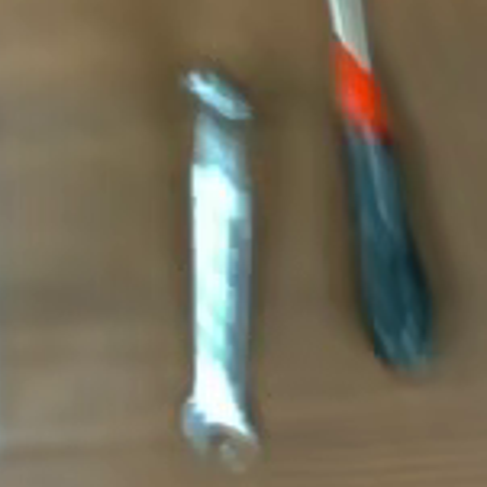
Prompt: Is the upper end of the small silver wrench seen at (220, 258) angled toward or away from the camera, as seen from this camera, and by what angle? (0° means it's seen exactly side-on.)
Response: Toward by 8 degrees.

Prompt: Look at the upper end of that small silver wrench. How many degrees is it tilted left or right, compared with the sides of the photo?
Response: 0 degrees.

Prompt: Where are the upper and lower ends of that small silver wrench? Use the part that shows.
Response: (220, 69) and (221, 465)

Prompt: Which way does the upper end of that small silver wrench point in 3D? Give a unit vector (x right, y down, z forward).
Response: (0.00, -0.99, -0.13)

